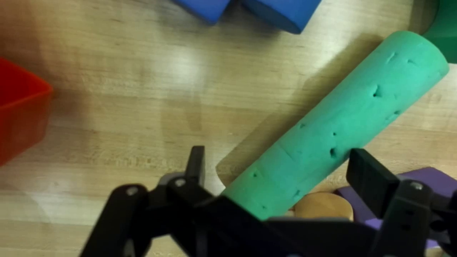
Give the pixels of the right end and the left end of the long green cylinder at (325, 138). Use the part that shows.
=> (433, 44) and (238, 213)
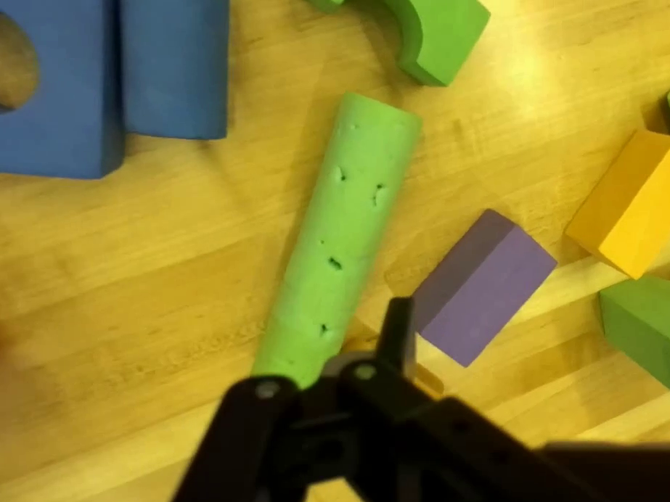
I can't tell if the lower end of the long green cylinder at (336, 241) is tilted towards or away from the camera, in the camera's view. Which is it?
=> Away from the camera.
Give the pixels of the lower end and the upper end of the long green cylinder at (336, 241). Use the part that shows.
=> (283, 383) and (388, 103)
